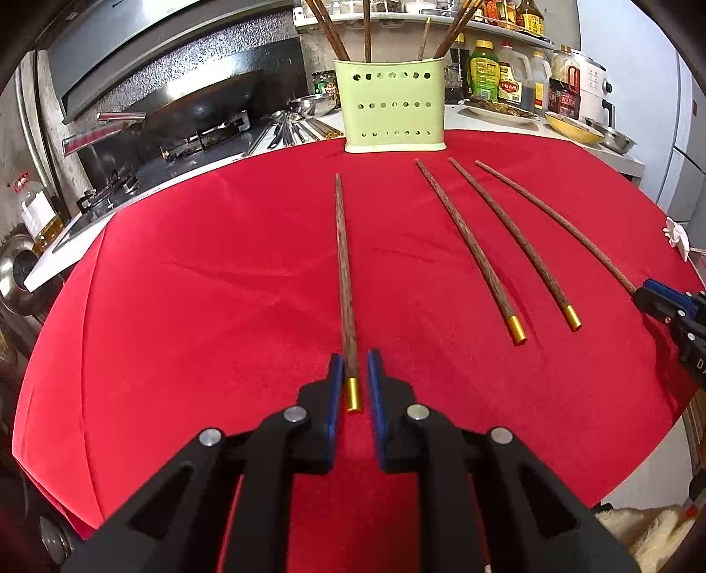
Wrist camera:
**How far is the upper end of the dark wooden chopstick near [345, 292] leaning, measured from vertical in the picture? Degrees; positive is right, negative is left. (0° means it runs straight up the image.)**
-4

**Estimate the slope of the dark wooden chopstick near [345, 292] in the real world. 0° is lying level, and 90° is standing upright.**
1°

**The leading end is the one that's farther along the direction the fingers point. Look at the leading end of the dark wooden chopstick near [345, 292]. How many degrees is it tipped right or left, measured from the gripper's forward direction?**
Left by 4°

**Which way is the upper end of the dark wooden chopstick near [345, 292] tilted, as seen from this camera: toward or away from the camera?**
Away from the camera

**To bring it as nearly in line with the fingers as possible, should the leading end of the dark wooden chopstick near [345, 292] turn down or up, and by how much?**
Turn it down by 33°

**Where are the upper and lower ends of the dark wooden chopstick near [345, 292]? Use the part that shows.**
[337, 173] and [354, 412]

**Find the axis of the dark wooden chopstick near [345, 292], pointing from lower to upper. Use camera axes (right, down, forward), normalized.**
x=-0.07, y=-0.72, z=0.69

